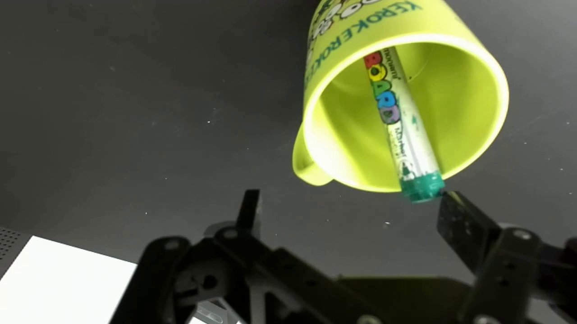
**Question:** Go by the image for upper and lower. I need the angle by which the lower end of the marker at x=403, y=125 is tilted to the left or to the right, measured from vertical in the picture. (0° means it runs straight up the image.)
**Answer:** to the right by 18 degrees

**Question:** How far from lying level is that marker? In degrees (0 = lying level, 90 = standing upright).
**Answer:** 56 degrees

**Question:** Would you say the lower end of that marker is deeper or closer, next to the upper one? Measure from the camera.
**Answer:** closer

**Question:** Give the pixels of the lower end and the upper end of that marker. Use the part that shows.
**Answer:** x=427, y=200 and x=379, y=50

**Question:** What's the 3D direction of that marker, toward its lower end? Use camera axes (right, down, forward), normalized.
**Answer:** (0.20, 0.95, -0.26)

